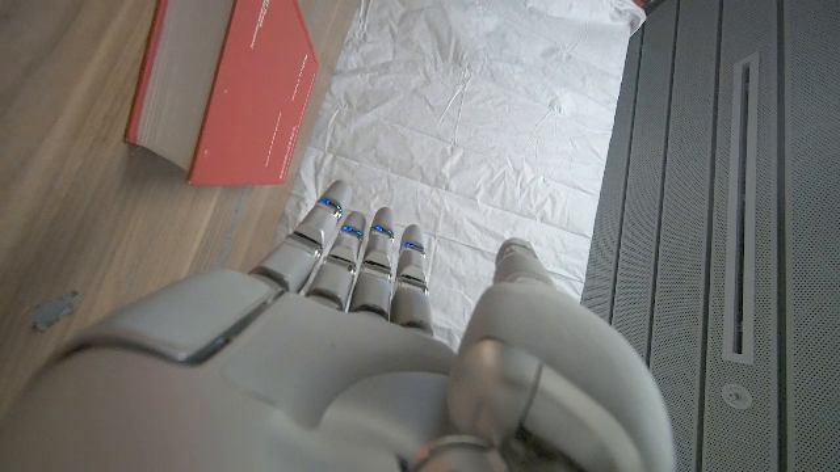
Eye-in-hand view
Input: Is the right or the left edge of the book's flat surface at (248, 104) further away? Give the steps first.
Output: Normal (right, down, forward): [0.91, 0.33, 0.24]
Result: Right.
